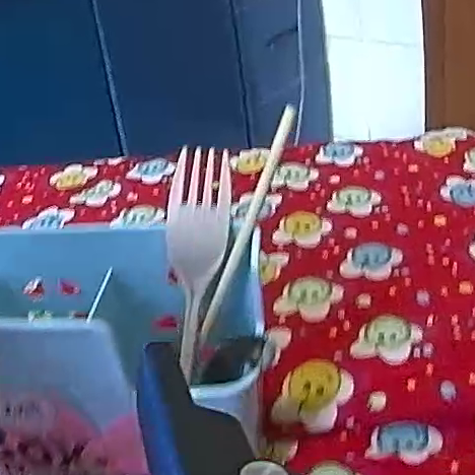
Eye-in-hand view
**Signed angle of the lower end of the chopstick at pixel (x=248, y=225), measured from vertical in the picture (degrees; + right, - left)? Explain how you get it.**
Ends: lower (x=198, y=343); upper (x=292, y=105)
Result: -22

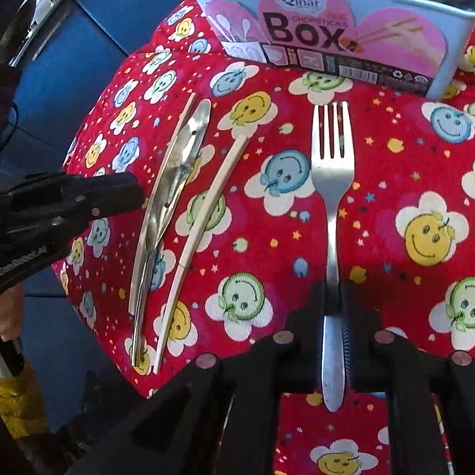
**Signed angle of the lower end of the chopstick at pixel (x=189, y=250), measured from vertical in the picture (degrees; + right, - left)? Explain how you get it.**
Ends: lower (x=154, y=373); upper (x=245, y=134)
Result: -21

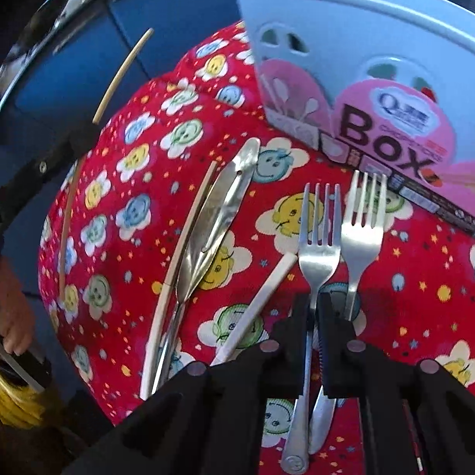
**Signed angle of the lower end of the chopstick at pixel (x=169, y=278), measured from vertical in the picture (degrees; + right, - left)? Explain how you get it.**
Ends: lower (x=145, y=399); upper (x=216, y=162)
Result: -17

